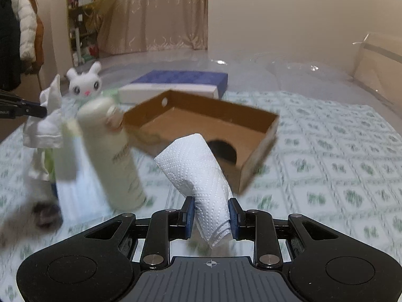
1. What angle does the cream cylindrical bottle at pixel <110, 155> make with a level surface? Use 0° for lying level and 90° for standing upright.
86°.
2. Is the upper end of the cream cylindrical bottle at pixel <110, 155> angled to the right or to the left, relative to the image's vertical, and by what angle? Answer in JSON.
{"direction": "left", "degrees": 19}
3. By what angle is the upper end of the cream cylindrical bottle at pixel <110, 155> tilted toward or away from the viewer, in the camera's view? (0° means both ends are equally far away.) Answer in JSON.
{"direction": "toward", "degrees": 31}
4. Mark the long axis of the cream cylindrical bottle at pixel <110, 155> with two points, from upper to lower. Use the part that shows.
<94, 99> and <133, 209>
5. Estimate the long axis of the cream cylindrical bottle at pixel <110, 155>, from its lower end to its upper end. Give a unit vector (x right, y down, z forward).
x=-0.06, y=-0.83, z=-0.55
